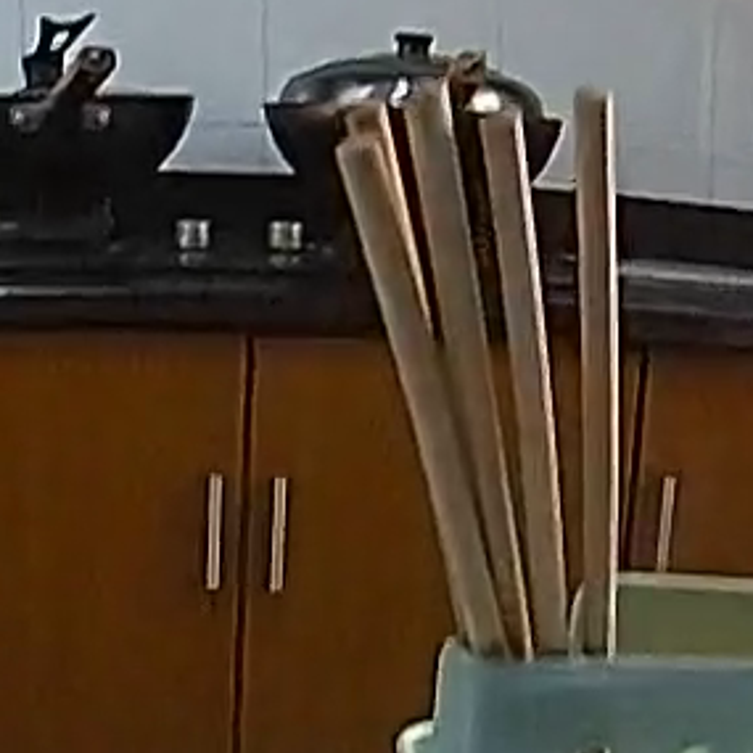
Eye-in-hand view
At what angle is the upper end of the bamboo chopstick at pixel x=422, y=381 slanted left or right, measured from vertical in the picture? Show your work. Ends: upper x=352, y=116; lower x=486, y=650
Result: 14 deg left
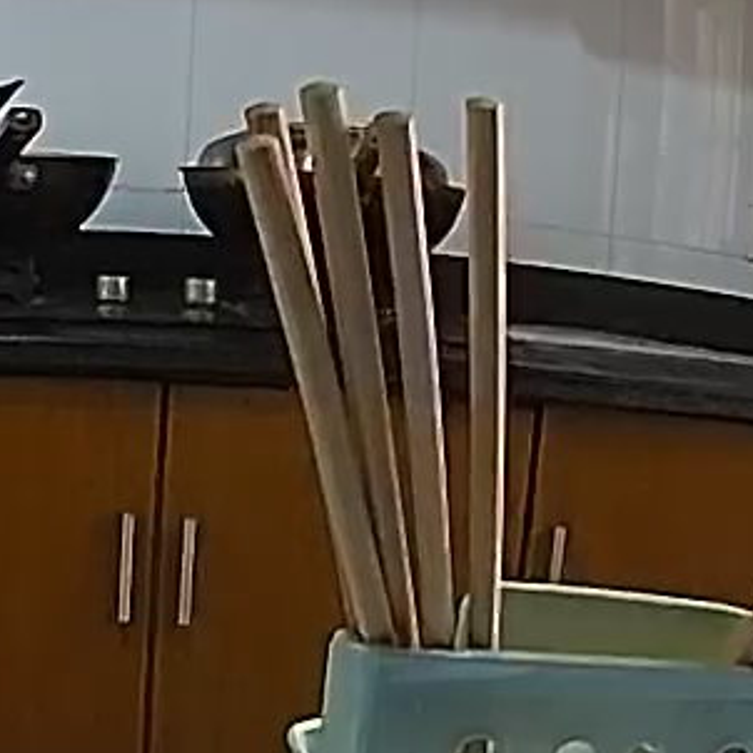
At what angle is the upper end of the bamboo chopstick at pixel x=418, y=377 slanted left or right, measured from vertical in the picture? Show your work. Ends: upper x=392, y=110; lower x=436, y=647
Result: 5 deg left
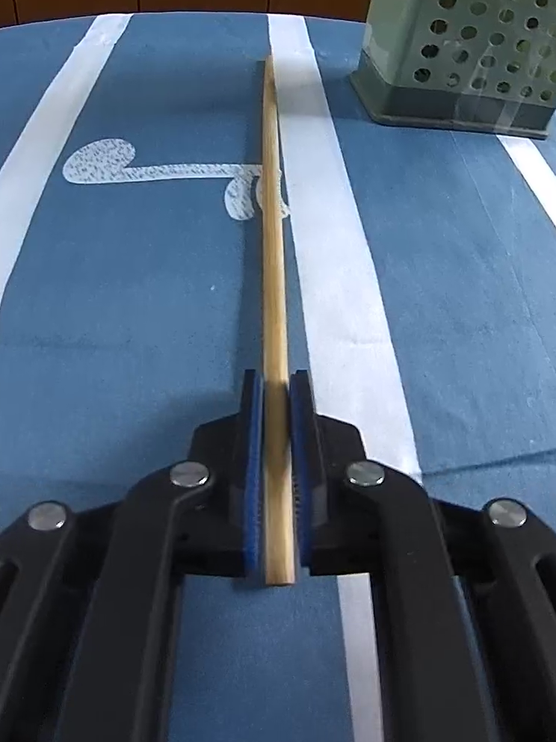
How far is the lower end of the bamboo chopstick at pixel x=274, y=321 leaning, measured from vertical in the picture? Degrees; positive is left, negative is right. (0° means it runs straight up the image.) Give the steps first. Ends: lower x=281, y=585; upper x=268, y=56
Result: -1
